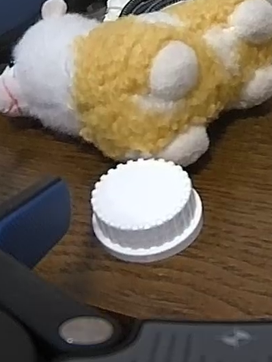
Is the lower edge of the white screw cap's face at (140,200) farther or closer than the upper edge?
Closer
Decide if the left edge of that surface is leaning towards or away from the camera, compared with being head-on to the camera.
Away from the camera
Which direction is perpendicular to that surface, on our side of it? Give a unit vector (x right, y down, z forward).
(-0.18, -0.70, -0.69)
